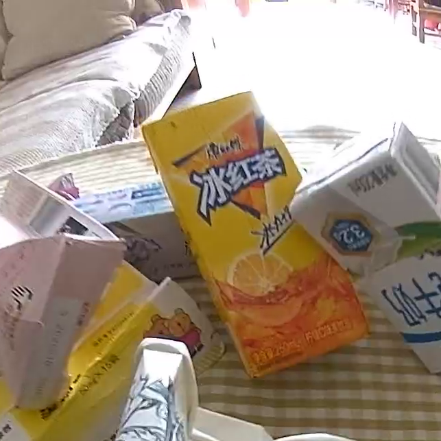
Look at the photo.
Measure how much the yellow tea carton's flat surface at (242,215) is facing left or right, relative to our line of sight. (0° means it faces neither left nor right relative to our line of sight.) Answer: Left by 1 degree.
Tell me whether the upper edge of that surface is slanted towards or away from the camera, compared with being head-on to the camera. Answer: Away.
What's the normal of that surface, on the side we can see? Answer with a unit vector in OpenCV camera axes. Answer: (-0.06, -0.30, -0.95)
